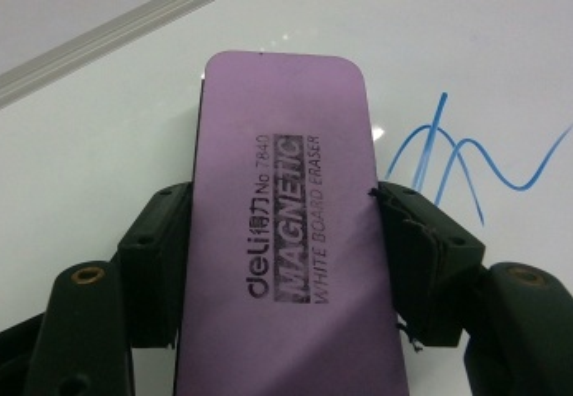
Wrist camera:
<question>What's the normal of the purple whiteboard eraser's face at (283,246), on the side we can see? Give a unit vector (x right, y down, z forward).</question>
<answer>[0.14, -0.39, -0.91]</answer>
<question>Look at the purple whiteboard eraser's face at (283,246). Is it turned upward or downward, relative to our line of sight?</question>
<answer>upward</answer>
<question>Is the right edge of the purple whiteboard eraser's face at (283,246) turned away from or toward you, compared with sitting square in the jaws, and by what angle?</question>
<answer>3 degrees away from me</answer>
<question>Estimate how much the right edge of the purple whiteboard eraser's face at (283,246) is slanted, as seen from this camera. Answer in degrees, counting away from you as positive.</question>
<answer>8</answer>
